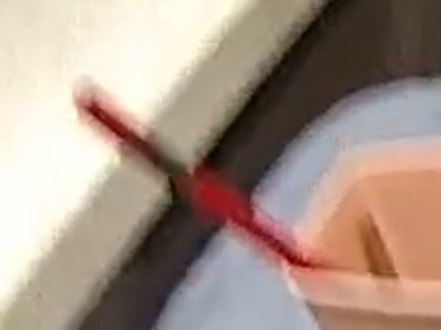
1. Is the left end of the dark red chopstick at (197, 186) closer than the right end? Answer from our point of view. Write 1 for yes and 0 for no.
1
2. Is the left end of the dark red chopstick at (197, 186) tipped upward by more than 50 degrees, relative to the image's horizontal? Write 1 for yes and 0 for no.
0
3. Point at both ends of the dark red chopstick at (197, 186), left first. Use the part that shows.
(74, 94) and (325, 274)
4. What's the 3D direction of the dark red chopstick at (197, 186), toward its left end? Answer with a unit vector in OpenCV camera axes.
(-0.76, -0.52, -0.38)
